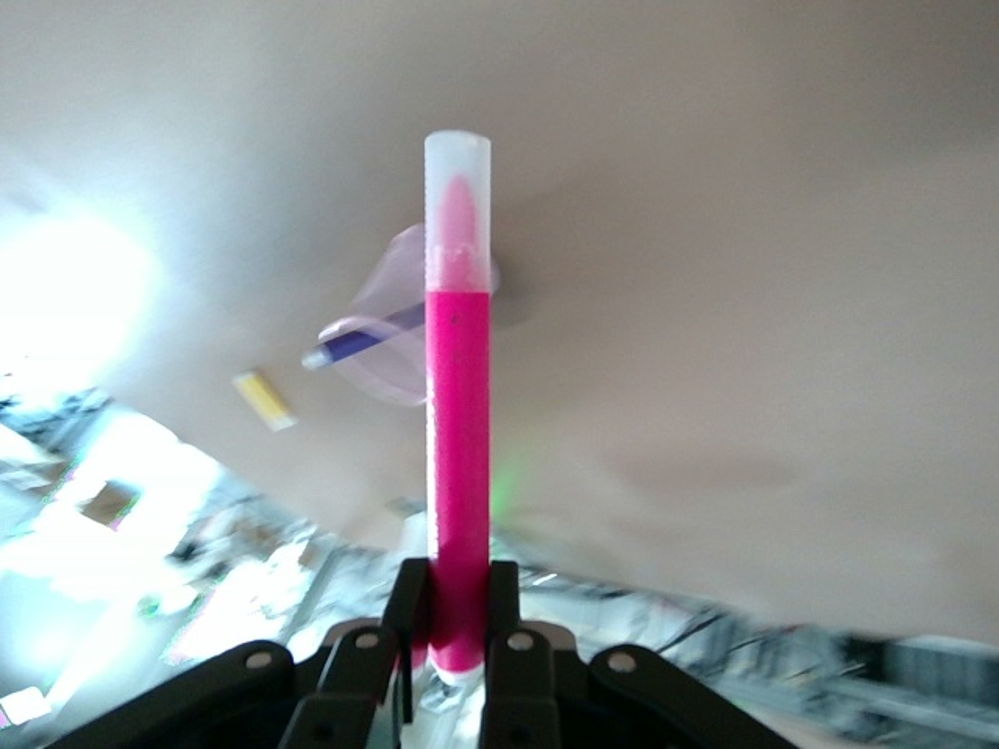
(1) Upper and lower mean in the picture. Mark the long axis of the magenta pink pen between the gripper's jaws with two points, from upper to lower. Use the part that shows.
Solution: 457,132 and 460,681
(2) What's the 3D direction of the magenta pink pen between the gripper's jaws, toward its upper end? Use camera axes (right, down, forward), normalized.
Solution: (0.00, -1.00, -0.08)
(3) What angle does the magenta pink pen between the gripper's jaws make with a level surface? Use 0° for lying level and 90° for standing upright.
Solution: 48 degrees.
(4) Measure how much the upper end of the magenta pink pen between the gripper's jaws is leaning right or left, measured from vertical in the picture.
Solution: 0 degrees.
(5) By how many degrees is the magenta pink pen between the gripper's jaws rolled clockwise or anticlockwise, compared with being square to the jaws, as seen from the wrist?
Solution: Clockwise by 1 degree.
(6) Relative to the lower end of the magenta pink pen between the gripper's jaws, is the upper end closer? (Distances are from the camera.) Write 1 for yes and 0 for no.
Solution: 1
